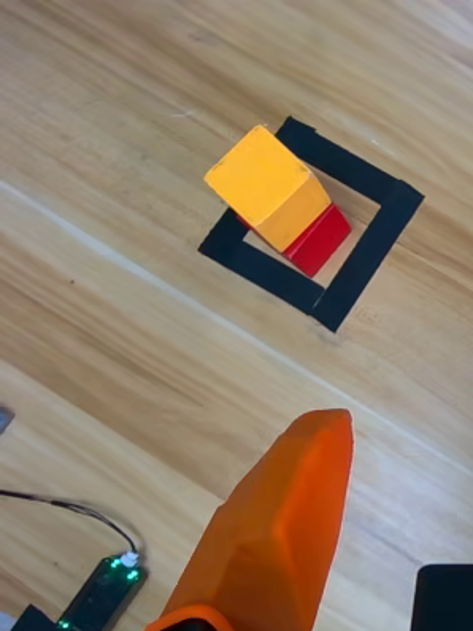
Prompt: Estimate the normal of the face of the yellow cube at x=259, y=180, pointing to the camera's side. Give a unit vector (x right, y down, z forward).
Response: x=-0.32, y=-0.15, z=-0.94

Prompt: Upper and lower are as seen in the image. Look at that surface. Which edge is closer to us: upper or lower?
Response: The lower edge.

